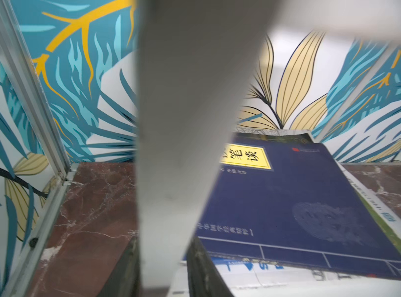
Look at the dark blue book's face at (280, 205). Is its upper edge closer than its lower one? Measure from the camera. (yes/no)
No
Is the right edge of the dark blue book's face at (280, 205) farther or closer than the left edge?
Farther
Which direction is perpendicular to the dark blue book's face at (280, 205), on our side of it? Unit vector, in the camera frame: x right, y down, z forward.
[0.25, -0.68, -0.69]
